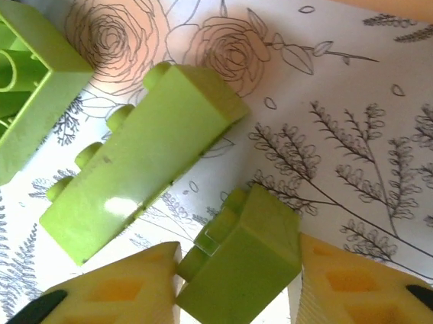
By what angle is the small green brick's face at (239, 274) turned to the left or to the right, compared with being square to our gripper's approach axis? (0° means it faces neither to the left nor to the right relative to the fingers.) to the left by 7°
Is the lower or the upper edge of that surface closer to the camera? the upper edge
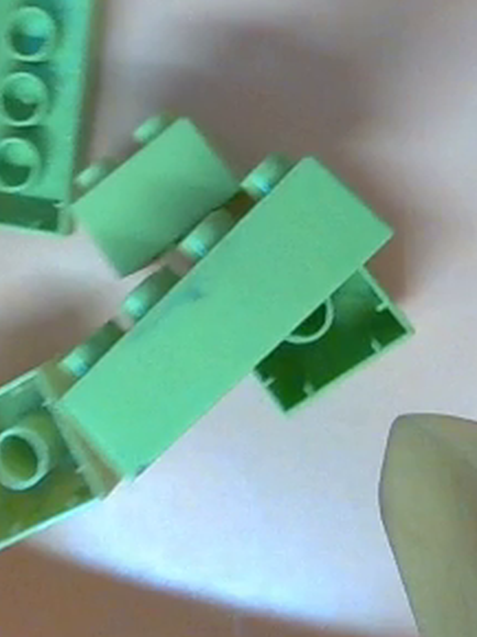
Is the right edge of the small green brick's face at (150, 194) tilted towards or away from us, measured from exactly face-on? towards us
